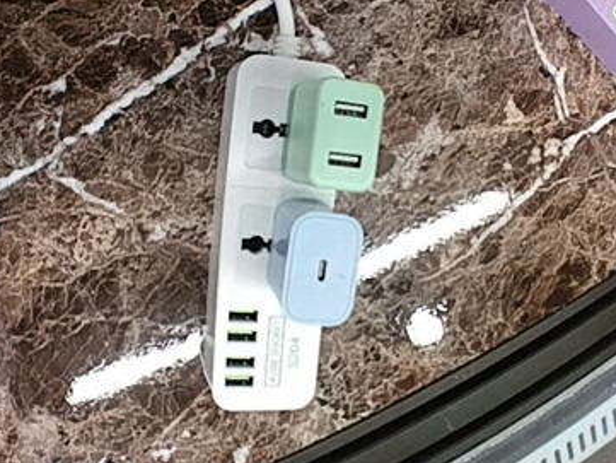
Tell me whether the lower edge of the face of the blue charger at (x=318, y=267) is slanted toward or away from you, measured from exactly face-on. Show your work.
Normal (right, down, forward): x=0.19, y=0.16, z=-0.97
Result: away
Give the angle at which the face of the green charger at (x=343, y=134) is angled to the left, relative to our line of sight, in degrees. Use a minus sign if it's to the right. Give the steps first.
Normal (right, down, forward): x=0.25, y=0.16, z=-0.96
Result: -18
